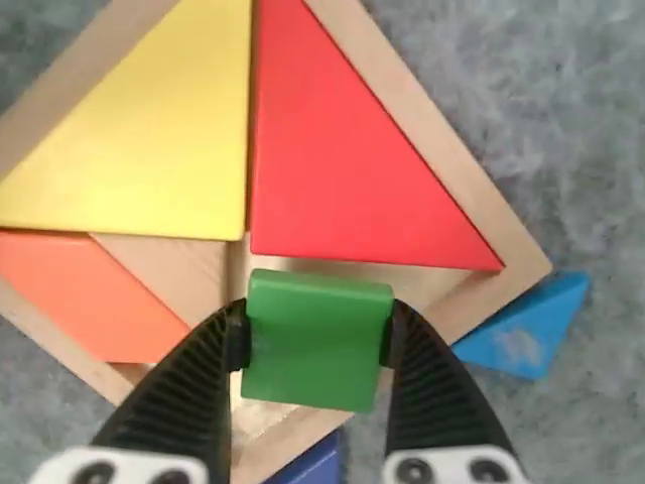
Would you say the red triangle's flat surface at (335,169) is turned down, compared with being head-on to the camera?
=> yes
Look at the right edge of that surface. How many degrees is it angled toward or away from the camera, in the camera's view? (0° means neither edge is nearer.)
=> 6 degrees away from the camera
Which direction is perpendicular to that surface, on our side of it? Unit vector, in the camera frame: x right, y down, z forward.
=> x=0.08, y=0.30, z=-0.95
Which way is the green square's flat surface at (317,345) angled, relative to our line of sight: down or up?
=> down
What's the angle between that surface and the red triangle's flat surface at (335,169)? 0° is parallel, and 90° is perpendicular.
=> 6 degrees
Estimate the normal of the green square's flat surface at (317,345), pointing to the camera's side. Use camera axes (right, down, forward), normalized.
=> x=-0.02, y=0.32, z=-0.95
